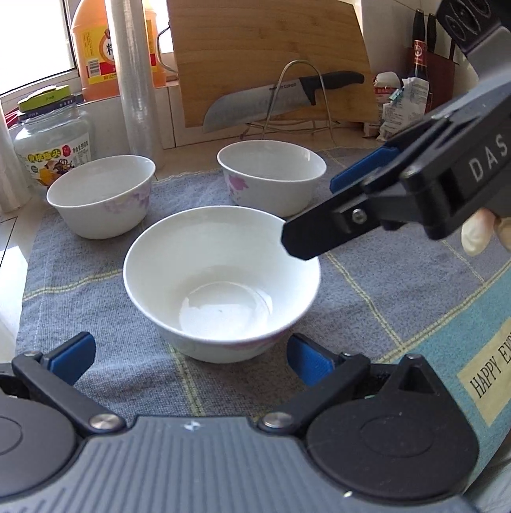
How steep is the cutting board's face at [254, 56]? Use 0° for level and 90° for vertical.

68 degrees.

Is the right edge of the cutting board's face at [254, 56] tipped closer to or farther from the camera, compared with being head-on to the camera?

Farther from the camera.

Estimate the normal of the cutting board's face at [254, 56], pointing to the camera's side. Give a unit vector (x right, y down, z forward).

[0.34, 0.29, -0.90]

